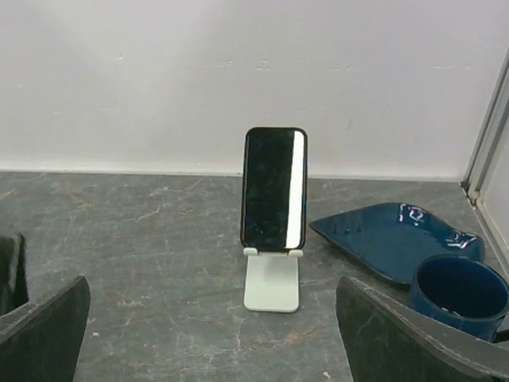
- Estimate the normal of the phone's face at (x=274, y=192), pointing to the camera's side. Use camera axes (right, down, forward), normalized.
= (-0.09, -0.25, -0.96)
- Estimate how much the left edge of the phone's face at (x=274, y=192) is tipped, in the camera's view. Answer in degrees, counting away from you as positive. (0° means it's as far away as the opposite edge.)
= 3
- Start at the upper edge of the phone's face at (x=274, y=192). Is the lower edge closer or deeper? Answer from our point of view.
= Closer.
